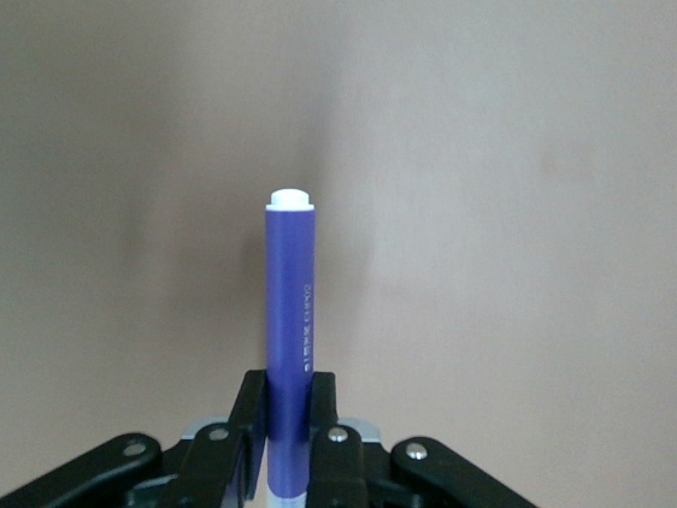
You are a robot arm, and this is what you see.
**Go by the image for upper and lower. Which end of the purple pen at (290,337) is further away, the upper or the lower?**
the lower end

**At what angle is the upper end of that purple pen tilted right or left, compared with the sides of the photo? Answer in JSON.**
{"direction": "none", "degrees": 0}

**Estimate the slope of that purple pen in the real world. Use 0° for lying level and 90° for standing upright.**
0°

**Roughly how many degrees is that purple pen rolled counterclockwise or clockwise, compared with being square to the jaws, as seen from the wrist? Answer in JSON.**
{"direction": "clockwise", "degrees": 2}

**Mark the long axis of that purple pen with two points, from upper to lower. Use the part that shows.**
(290,189) and (289,507)

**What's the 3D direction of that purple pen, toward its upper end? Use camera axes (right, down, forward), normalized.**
x=0.01, y=-0.99, z=-0.14

